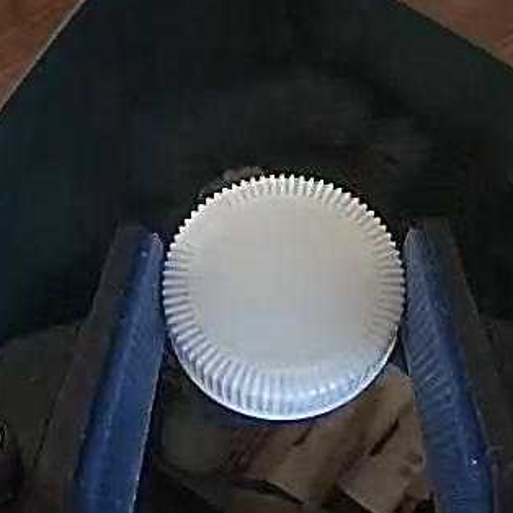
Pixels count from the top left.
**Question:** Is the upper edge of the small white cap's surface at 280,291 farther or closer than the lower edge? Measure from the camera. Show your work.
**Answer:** Normal (right, down, forward): x=0.07, y=-0.34, z=-0.94
Result: farther

